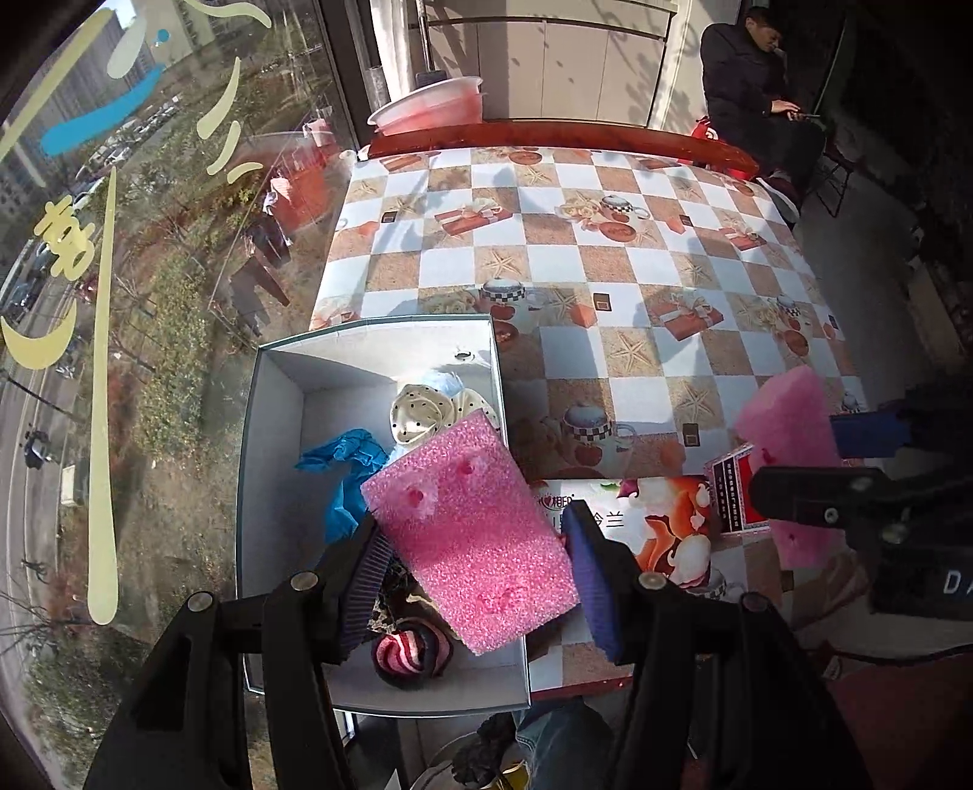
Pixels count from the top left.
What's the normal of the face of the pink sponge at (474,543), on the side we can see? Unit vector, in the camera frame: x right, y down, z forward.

[0.07, -0.09, -0.99]

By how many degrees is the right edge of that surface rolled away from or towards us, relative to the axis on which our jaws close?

2° away

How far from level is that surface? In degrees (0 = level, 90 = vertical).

18°

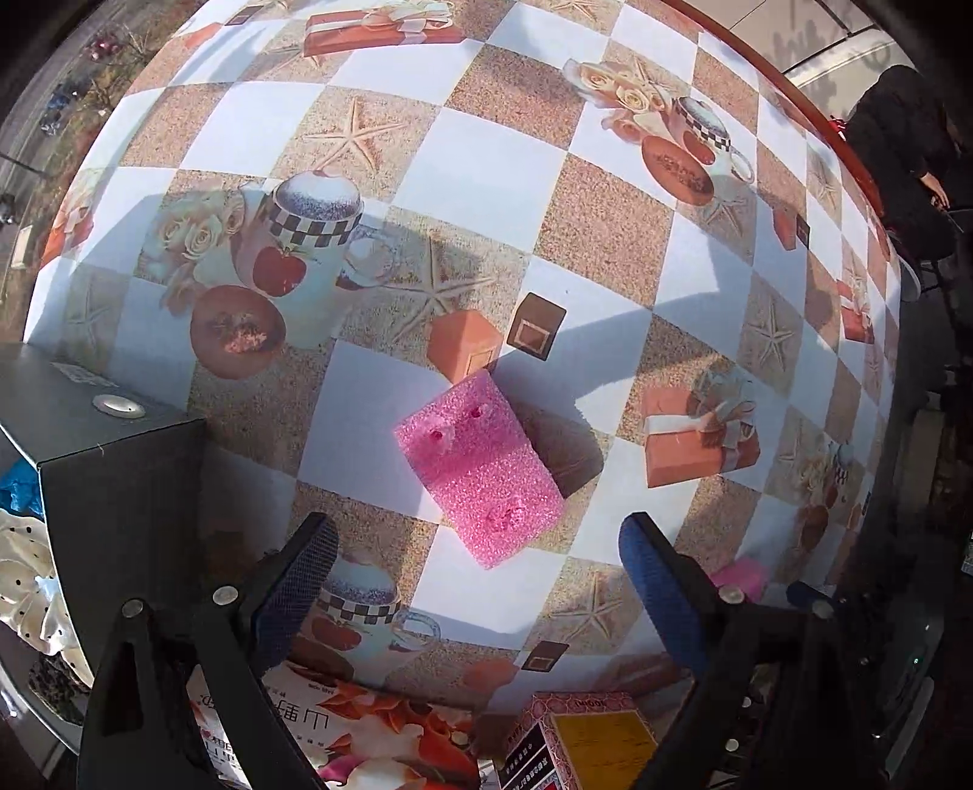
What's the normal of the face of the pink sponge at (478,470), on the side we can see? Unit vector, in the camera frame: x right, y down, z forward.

[0.17, 0.03, -0.99]

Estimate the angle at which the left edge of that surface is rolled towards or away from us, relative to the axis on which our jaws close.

7° towards

